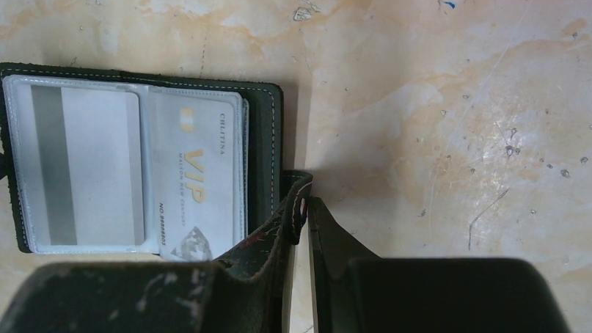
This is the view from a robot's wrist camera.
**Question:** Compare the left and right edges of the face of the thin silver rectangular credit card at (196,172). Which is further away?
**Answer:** Left.

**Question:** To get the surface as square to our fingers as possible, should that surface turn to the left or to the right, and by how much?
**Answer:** Turn it 22° right.

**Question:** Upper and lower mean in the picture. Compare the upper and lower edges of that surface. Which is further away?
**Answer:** Lower.

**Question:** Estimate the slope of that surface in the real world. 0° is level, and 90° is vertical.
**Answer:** 1°.

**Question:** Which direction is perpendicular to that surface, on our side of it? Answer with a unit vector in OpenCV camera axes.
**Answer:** [-0.35, 0.24, -0.91]

